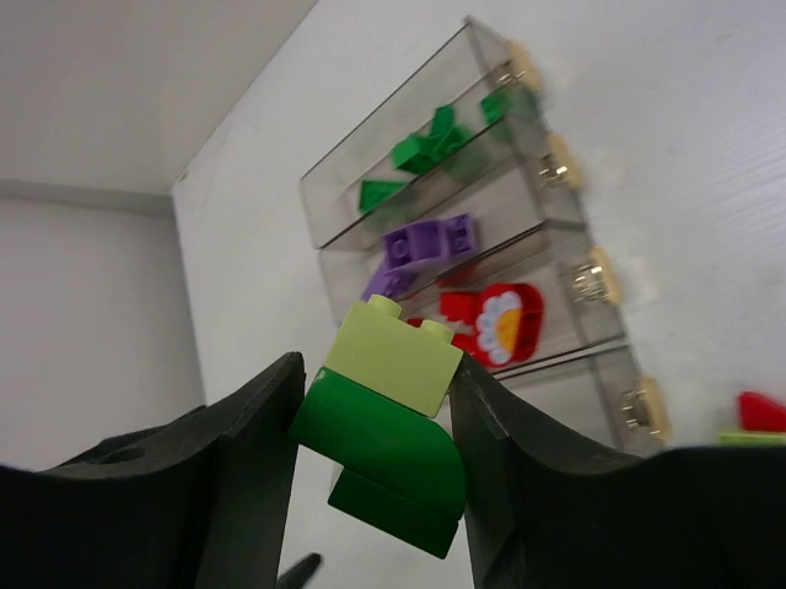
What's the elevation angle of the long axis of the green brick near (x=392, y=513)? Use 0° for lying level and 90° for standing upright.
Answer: 30°
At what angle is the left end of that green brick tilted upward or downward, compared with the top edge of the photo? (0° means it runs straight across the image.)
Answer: up by 27°
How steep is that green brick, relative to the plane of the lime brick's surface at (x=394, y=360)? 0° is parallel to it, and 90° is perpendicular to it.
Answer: 5°
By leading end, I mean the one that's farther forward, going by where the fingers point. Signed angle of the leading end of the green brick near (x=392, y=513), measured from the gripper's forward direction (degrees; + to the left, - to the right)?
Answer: 66
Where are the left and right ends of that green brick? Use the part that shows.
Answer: (x=335, y=484) and (x=451, y=542)
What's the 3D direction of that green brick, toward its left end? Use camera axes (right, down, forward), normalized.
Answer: [-0.91, -0.38, 0.17]
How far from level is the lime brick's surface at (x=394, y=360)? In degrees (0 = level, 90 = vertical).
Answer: 56°
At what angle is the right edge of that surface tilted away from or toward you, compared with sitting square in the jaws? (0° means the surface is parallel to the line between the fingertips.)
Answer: away by 7°
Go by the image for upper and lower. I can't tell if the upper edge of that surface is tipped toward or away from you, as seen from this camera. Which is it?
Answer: away
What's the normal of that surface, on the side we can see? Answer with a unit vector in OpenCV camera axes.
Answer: [0.11, -0.41, -0.90]
